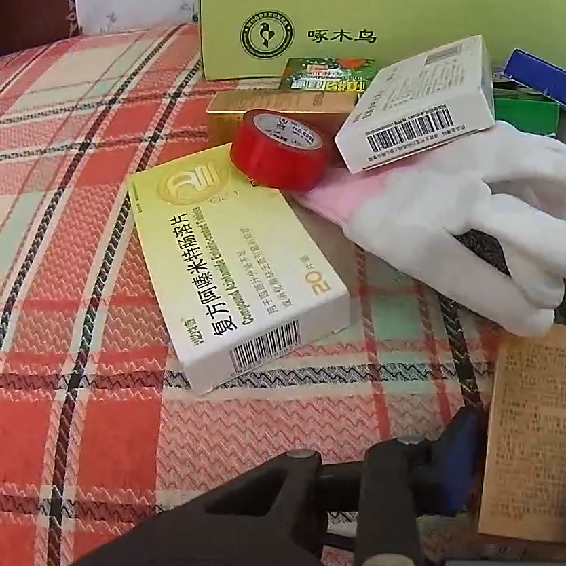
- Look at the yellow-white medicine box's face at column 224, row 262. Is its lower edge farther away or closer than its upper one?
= closer
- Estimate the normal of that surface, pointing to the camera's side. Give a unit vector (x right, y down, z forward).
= x=-0.08, y=-0.69, z=-0.72
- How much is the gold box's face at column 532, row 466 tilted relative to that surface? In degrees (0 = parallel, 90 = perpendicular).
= 9 deg
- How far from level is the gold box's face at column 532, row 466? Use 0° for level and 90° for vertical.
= 9 deg
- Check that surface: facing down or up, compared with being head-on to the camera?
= up
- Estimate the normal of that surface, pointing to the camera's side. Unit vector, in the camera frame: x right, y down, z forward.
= x=-0.22, y=-0.72, z=-0.65
